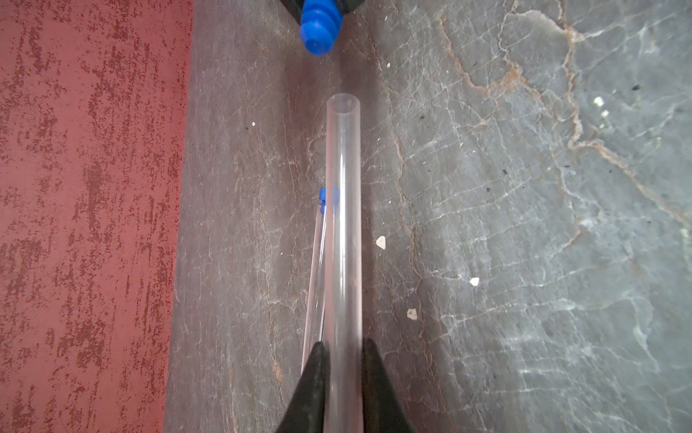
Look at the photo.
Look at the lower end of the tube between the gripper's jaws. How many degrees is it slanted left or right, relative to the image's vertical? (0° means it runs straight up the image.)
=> left by 1°
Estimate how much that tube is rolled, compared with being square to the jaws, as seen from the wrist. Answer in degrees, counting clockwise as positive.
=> 1
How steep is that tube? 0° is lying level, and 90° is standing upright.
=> 4°
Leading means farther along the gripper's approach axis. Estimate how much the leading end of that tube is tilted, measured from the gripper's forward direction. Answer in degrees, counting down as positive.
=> -51
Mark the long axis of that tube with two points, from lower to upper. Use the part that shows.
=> x=341, y=432 and x=345, y=93
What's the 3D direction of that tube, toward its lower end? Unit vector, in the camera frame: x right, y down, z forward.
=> x=-0.01, y=0.98, z=-0.21
